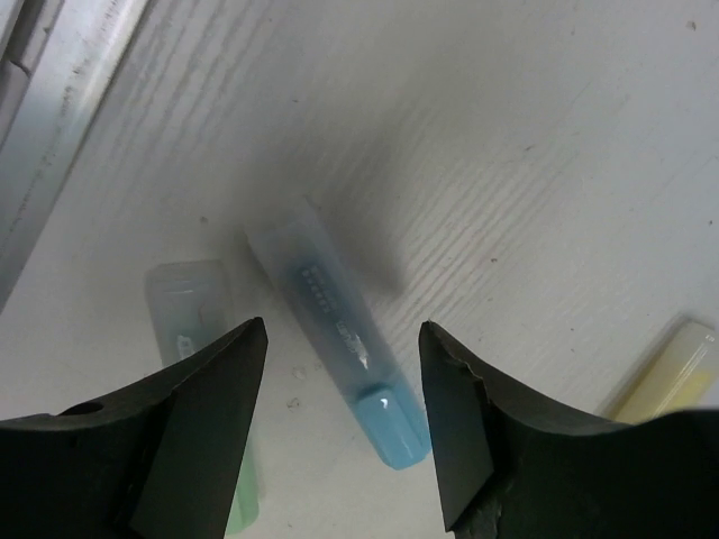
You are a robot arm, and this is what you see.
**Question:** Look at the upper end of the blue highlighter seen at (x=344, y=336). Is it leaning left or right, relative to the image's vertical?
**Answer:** Left

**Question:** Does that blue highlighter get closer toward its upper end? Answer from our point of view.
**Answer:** Yes

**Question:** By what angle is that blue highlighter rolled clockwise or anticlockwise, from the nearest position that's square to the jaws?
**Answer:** 30 degrees anticlockwise

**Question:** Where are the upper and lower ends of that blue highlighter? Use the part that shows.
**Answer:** (x=276, y=217) and (x=417, y=463)

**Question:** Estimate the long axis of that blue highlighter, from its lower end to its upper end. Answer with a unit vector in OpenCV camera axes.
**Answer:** [-0.44, -0.84, -0.32]

